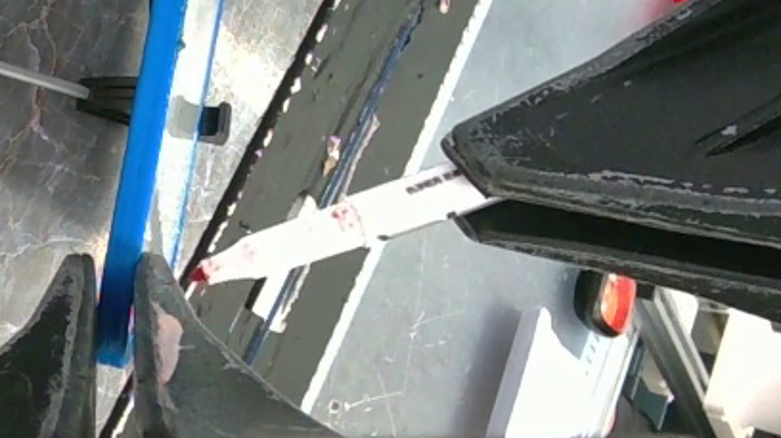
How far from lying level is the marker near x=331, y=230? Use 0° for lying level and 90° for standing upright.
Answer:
40 degrees
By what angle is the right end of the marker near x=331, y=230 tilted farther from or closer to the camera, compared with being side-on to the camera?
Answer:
farther by 6 degrees
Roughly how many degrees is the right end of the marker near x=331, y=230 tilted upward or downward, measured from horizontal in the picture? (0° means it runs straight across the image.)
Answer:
up by 19 degrees
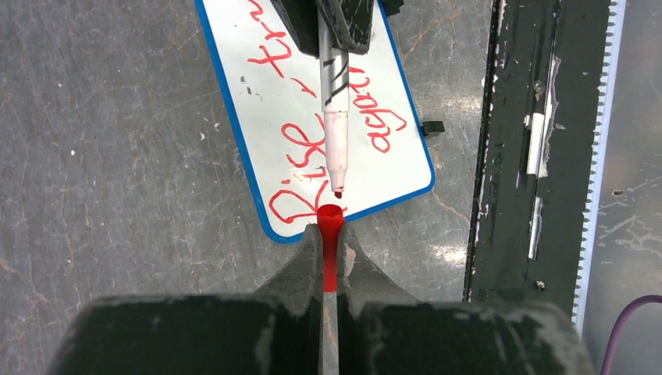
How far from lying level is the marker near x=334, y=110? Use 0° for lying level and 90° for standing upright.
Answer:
14 degrees
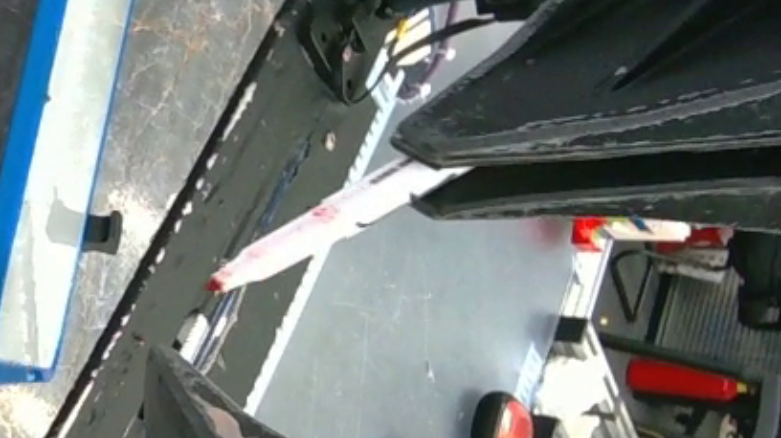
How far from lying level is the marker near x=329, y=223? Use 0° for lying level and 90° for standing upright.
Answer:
36 degrees
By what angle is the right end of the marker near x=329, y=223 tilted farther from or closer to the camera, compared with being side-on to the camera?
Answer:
farther by 14 degrees
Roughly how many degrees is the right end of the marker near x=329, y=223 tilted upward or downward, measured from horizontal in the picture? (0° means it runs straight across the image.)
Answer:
up by 29 degrees
